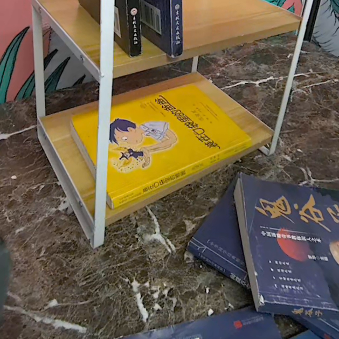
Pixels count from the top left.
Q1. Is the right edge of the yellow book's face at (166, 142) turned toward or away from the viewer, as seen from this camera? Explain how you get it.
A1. Normal (right, down, forward): x=0.10, y=-0.70, z=-0.71
Result: Away from the viewer

